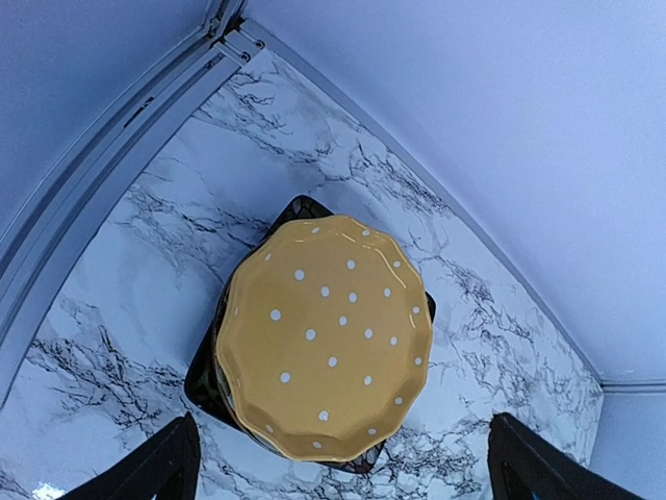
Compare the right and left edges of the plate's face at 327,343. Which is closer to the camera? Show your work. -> Normal (right, down, forward): [0.54, -0.14, -0.83]
Result: left
